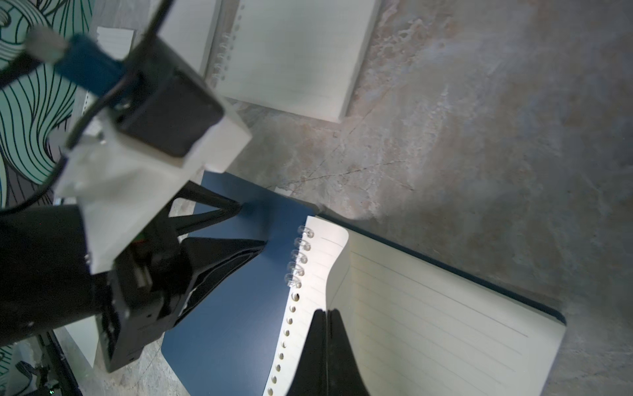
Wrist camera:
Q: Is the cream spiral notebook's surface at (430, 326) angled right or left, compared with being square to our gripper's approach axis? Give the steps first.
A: Normal (right, down, forward): [-0.44, -0.05, -0.89]
Fingers: [0.02, -0.45, 0.89]
Result: left
